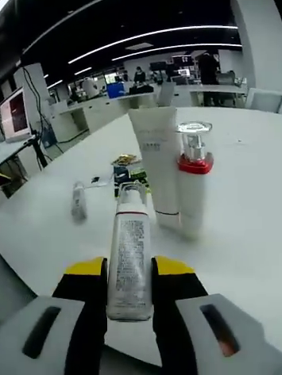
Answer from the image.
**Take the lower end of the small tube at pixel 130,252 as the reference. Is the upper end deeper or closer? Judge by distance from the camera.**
deeper

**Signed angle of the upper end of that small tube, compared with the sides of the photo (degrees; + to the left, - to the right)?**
-2

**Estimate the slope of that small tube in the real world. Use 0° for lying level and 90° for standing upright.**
0 degrees

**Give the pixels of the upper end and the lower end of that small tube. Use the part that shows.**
132,182 and 127,320

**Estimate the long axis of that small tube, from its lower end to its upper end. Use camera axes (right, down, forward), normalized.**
x=-0.02, y=-0.59, z=0.81

